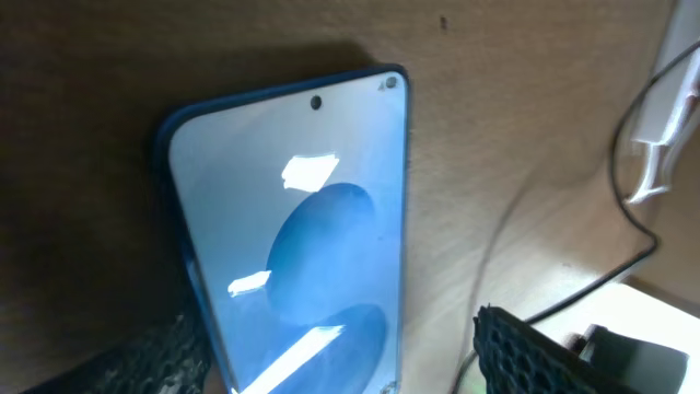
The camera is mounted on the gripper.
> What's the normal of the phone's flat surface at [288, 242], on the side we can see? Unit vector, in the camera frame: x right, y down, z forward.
[0.64, 0.29, -0.71]
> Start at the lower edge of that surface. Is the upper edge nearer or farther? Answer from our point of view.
Nearer
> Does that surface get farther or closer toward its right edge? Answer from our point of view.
Farther
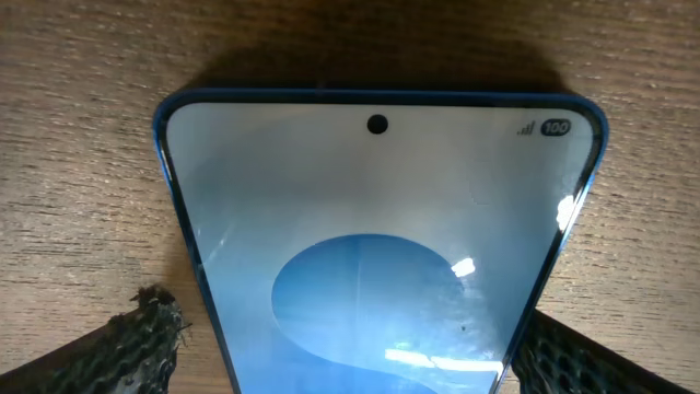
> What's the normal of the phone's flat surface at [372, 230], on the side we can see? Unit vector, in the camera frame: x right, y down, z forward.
[-0.02, 0.51, -0.86]
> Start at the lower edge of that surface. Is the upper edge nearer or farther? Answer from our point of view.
Nearer
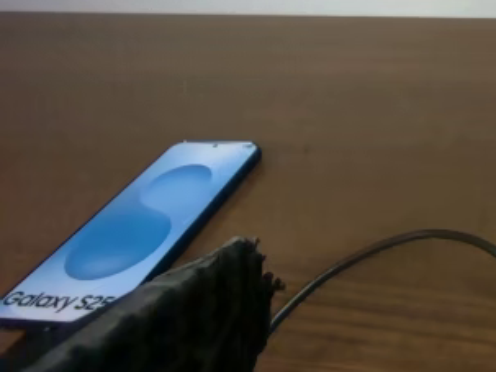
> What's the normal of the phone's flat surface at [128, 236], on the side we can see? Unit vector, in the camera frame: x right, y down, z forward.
[-0.30, -0.77, -0.57]
